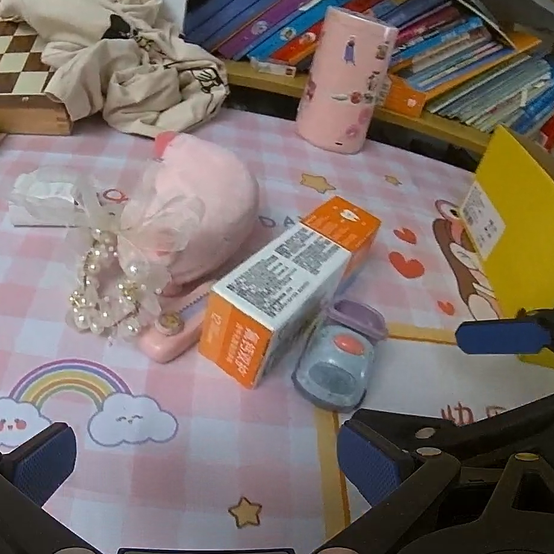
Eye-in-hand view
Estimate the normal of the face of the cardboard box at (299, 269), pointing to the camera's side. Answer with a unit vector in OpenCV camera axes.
x=0.24, y=-0.73, z=-0.64
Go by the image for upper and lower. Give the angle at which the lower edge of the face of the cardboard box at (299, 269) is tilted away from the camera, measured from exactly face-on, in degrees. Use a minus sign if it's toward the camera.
-50
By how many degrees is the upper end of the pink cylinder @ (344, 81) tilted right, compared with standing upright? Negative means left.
0
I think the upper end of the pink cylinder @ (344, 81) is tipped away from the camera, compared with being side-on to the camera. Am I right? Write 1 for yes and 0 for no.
0
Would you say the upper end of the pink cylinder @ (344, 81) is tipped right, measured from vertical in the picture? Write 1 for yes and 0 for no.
1
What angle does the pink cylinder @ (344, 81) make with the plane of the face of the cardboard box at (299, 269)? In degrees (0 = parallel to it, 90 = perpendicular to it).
89°
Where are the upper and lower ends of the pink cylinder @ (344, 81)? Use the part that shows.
(363, 14) and (324, 148)
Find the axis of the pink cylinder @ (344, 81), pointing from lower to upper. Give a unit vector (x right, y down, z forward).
x=0.25, y=-0.74, z=-0.62
